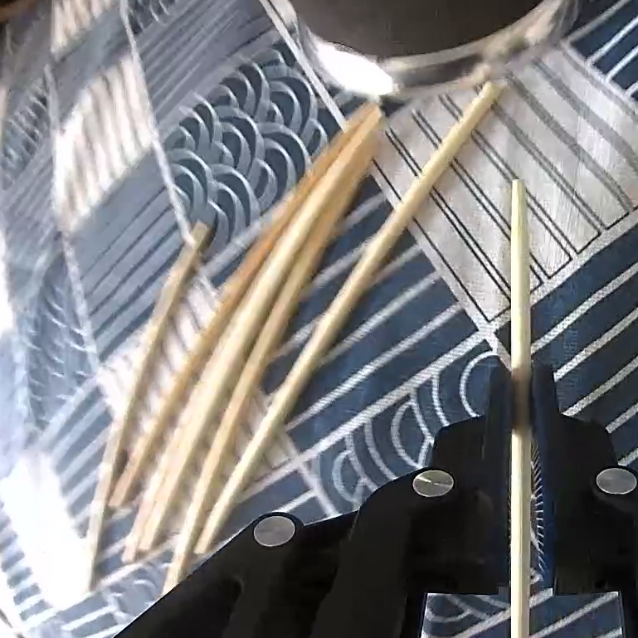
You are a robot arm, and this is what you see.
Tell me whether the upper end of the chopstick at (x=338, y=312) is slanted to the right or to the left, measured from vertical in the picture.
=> right
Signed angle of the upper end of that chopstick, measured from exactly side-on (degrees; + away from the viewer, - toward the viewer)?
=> -13
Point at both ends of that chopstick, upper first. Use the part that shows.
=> (x=498, y=82) and (x=201, y=552)
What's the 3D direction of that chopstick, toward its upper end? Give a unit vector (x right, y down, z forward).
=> x=0.53, y=-0.82, z=-0.20
